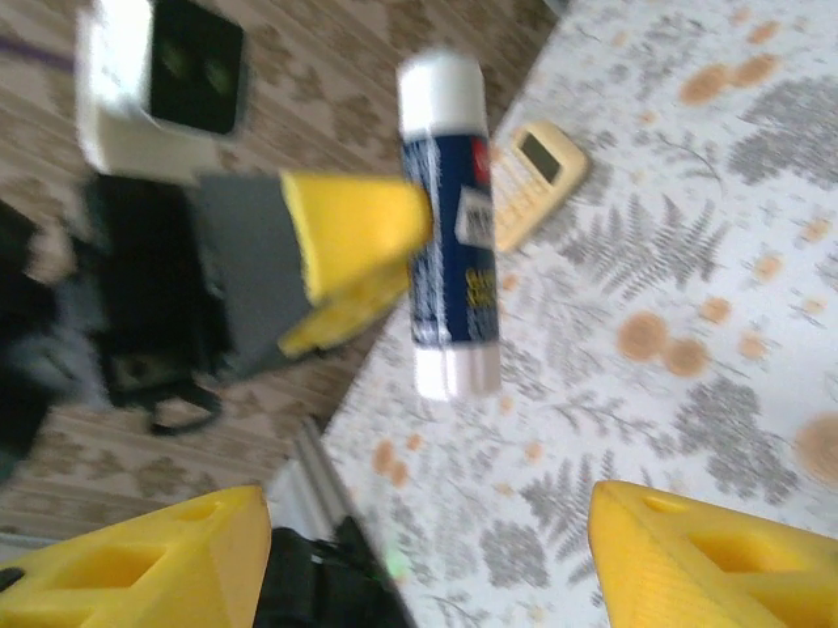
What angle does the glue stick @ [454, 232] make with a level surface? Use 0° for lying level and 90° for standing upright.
27 deg
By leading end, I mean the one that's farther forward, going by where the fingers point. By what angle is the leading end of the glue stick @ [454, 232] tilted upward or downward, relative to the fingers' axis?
68 deg up
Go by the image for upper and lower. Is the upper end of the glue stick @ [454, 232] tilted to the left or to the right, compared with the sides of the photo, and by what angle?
3 deg left
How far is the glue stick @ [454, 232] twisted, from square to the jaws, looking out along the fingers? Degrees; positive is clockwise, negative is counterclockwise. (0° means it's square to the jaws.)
-2
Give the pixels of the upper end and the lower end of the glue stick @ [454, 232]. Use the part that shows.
[445, 49] and [463, 399]
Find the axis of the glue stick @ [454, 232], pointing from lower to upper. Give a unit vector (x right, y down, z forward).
[-0.05, -1.00, -0.05]
